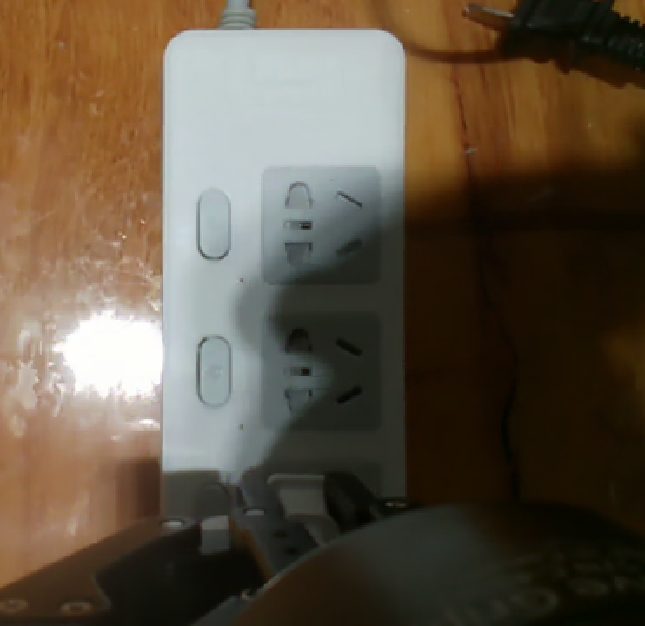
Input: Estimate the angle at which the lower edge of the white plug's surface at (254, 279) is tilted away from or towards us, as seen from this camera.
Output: towards by 4°
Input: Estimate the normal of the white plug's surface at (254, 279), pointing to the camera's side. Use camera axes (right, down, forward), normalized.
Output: (0.18, -0.02, -0.98)
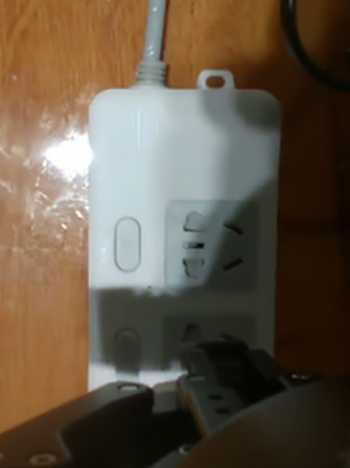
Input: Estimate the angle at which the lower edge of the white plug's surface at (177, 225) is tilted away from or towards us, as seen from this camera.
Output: away by 8°
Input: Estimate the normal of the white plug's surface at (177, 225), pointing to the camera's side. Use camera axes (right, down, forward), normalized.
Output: (0.05, 0.14, -0.99)
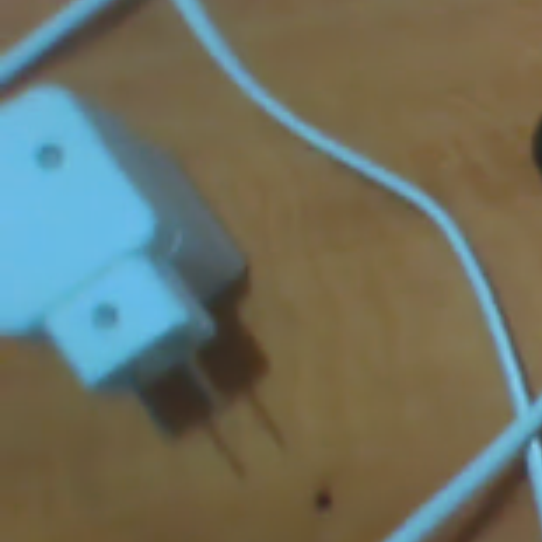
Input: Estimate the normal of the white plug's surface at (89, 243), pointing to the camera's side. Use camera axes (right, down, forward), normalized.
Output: (-0.39, -0.19, -0.90)
